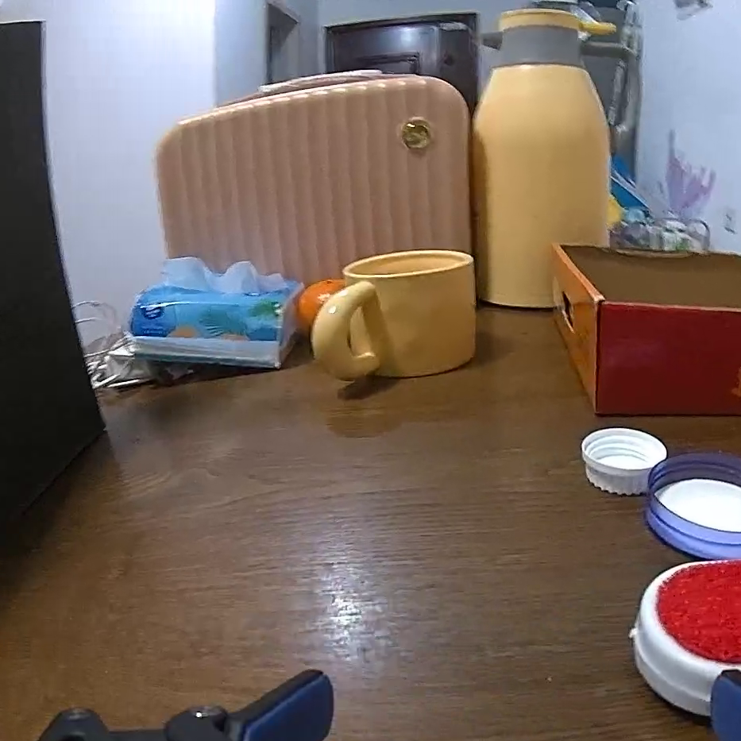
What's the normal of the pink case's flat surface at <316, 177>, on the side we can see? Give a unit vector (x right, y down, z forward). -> x=-0.08, y=0.34, z=-0.94
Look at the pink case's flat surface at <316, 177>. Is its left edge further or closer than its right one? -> further
